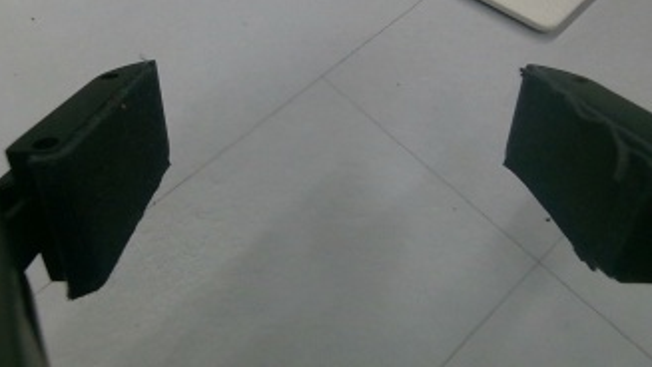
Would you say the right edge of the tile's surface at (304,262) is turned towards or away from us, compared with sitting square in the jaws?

towards us

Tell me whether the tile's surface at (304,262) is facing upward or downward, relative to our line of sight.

upward

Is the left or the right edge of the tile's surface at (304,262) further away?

the left edge

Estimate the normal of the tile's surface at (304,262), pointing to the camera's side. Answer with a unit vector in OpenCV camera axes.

(-0.11, -0.40, -0.91)

